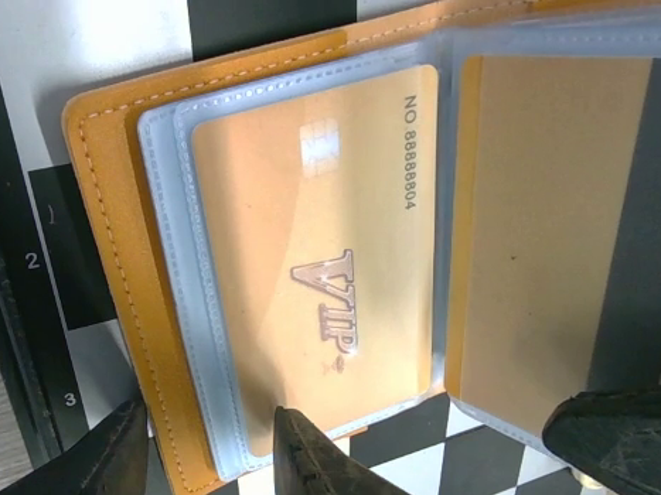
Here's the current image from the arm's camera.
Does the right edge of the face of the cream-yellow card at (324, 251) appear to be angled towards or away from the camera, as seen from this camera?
away
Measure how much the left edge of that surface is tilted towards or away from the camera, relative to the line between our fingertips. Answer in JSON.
{"direction": "towards", "degrees": 19}
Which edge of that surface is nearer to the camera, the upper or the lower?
upper
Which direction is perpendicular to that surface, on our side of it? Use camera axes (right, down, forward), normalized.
[0.48, 0.34, -0.81]
